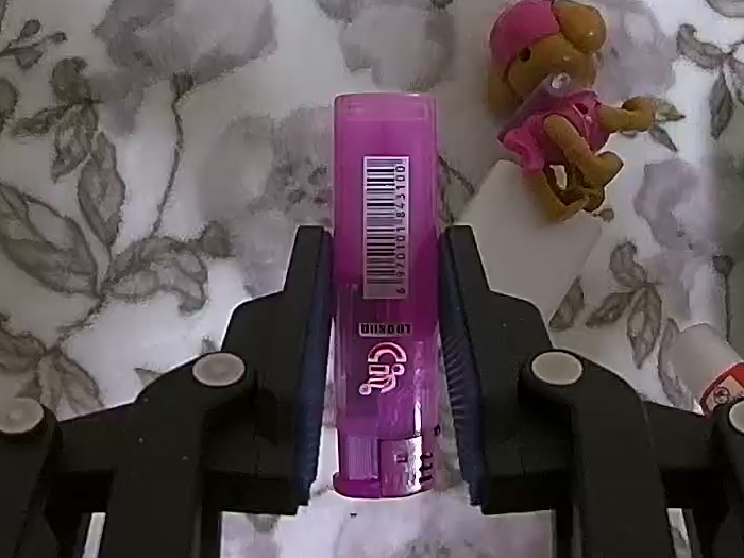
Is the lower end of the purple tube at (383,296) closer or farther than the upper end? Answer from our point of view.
farther
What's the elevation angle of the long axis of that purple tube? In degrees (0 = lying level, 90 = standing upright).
14 degrees
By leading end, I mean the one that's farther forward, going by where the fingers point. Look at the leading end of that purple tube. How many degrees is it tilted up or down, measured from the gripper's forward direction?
65 degrees up
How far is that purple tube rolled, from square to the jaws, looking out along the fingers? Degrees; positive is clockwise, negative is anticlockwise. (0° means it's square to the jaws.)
0
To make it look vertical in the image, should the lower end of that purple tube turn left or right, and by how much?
0 degrees
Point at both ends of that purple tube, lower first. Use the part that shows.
(383,498) and (383,93)
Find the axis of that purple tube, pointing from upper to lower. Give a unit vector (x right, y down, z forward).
(0.00, 0.99, 0.14)
